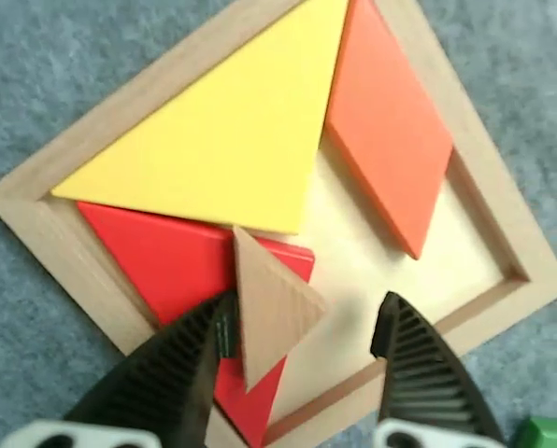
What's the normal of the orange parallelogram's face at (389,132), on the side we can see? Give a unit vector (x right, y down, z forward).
(0.11, 0.21, -0.97)
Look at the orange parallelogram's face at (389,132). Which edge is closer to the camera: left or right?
Left
